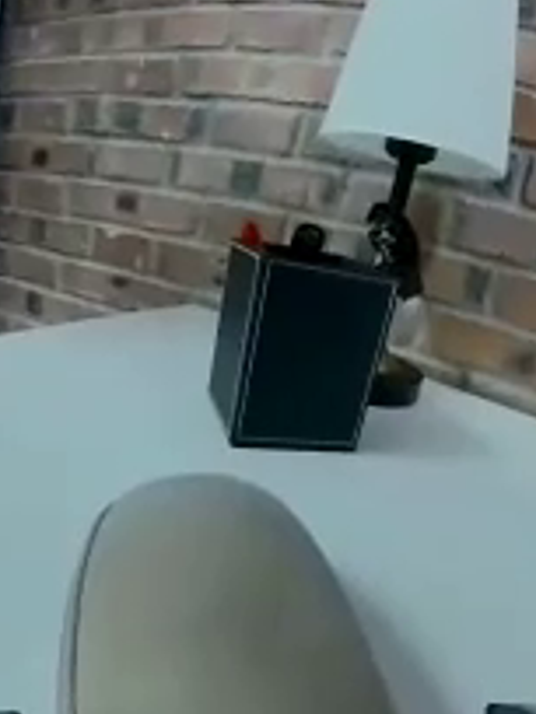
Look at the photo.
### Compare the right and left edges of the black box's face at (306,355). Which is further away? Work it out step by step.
Normal (right, down, forward): [0.25, 0.32, -0.91]
Result: the right edge

